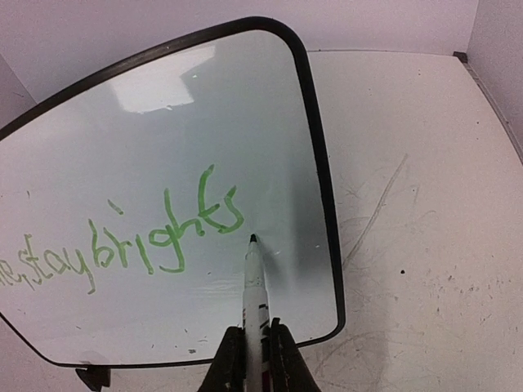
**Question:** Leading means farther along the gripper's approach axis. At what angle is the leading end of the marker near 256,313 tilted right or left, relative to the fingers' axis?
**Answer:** 0 degrees.

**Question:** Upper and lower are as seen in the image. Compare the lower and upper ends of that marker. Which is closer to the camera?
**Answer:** The lower end.

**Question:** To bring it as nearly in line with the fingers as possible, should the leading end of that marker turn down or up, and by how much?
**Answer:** Turn it up by 4 degrees.

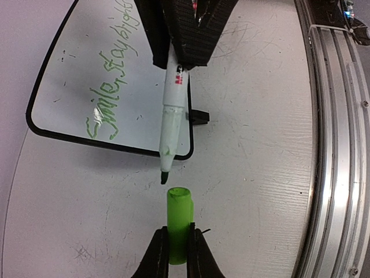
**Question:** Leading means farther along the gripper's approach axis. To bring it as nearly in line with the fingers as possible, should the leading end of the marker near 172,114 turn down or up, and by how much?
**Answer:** Turn it down by 75 degrees.

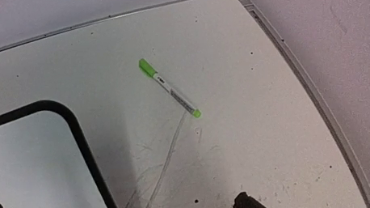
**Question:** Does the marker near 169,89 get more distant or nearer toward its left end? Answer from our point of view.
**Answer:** More distant.

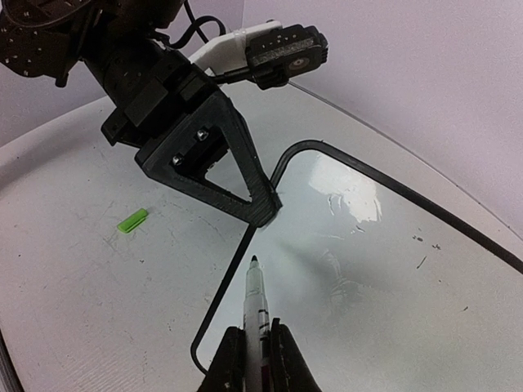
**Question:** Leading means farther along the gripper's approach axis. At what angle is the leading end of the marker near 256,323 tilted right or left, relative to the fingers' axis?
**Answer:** Left by 1 degree.

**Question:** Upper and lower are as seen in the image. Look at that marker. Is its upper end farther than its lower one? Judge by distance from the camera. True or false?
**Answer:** True.

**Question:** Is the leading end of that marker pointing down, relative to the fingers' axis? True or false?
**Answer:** True.

